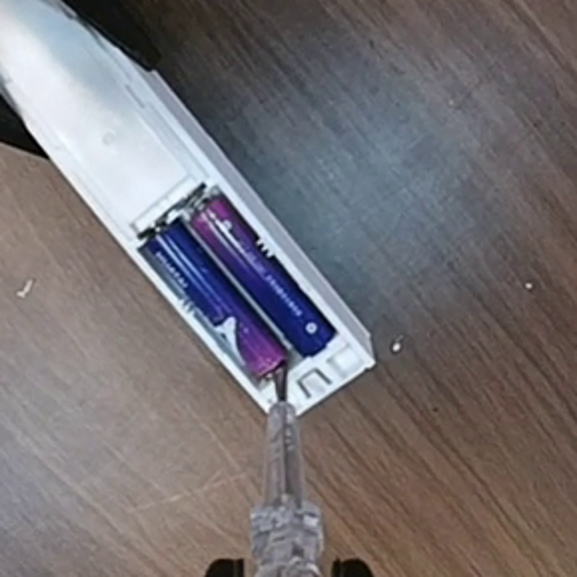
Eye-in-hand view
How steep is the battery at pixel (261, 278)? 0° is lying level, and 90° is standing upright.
2 degrees
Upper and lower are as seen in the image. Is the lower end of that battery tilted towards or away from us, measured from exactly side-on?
away
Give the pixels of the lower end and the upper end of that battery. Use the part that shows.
(322, 350) and (200, 205)
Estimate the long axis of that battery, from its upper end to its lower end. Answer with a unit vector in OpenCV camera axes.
(0.63, 0.75, 0.21)
